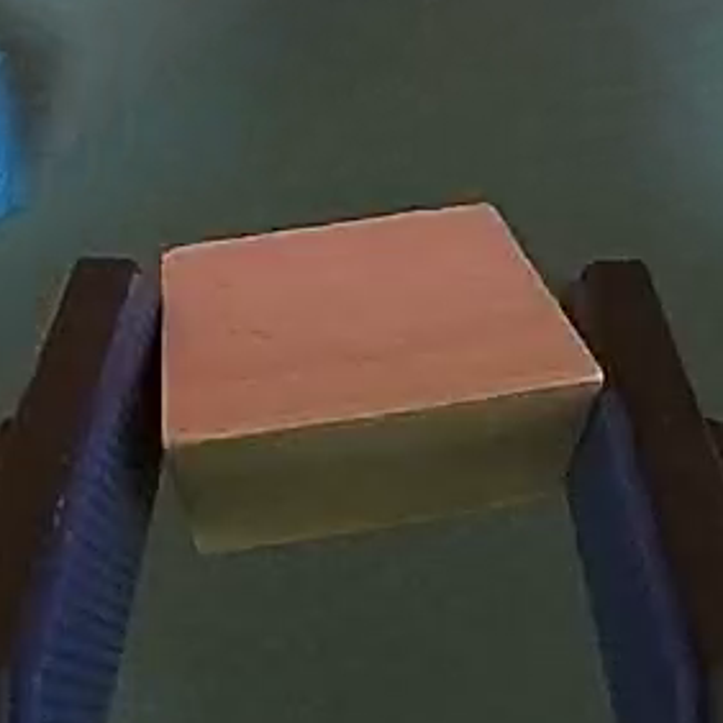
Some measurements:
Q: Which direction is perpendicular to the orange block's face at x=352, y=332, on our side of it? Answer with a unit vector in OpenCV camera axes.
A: (-0.10, -0.77, -0.63)
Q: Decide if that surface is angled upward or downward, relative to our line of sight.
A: up
